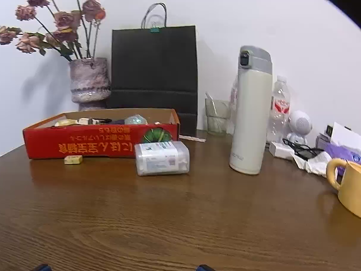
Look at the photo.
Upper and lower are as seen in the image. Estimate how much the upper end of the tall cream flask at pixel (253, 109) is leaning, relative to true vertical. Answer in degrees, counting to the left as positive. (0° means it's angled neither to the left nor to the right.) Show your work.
Ends: upper (253, 46); lower (246, 173)
Axis, lower to upper (right, down, forward): (0.01, -0.97, -0.25)
Up: (0.06, -0.97, -0.24)
Result: 2
